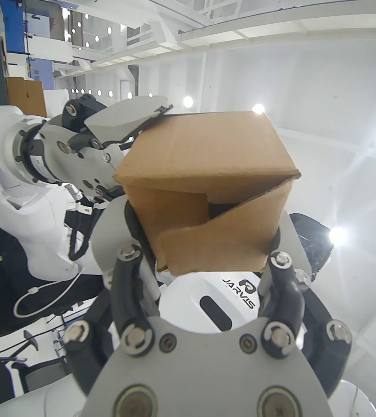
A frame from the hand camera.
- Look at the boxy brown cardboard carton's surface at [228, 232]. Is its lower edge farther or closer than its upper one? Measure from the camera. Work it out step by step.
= Normal (right, down, forward): [-0.06, 0.61, -0.79]
Result: Farther.
